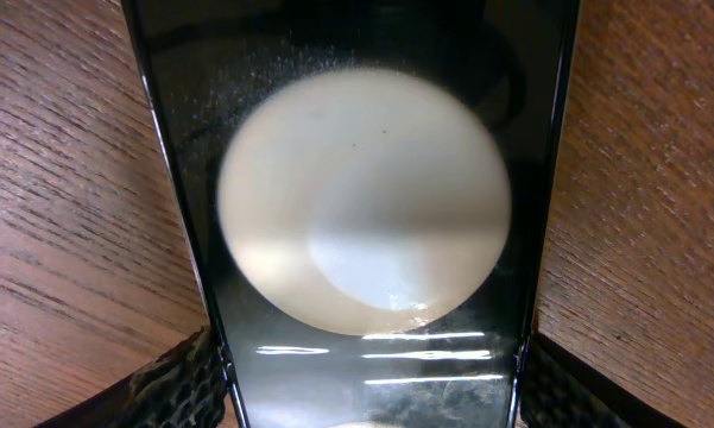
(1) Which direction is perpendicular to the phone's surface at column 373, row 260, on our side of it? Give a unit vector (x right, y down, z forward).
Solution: x=-0.05, y=0.39, z=-0.92
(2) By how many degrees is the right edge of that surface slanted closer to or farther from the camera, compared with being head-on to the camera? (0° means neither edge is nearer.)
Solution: 0 deg
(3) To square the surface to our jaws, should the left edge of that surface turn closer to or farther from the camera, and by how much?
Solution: turn it farther from the camera by 1 deg
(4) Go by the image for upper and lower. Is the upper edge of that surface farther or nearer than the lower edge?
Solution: nearer
